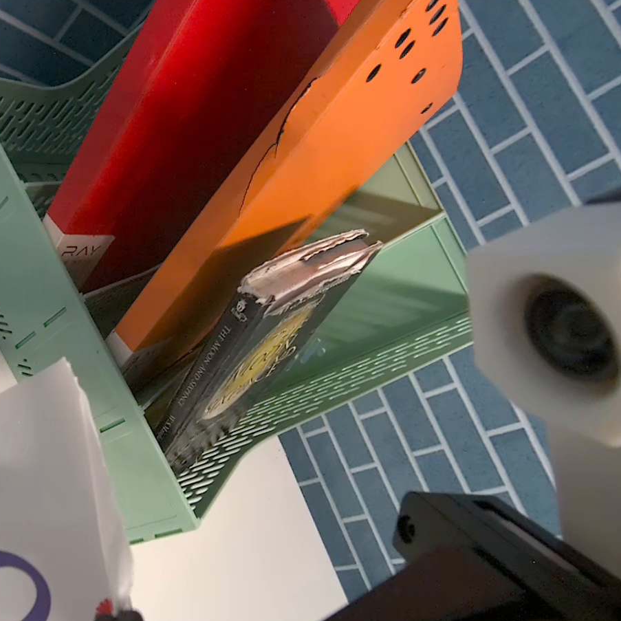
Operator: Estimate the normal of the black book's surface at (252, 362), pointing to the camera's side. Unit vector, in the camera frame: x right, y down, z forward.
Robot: [0.73, 0.66, -0.20]
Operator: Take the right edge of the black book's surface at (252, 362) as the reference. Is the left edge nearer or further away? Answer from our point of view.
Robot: Nearer.
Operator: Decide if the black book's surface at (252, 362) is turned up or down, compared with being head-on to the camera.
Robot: Down.
